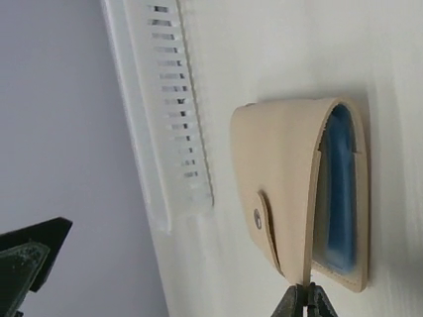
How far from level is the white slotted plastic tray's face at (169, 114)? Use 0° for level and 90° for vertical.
73°.
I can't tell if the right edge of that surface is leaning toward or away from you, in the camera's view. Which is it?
Away from me.
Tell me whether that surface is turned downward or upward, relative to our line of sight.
Upward.
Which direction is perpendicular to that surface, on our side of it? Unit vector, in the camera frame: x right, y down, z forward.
(0.54, -0.09, -0.84)
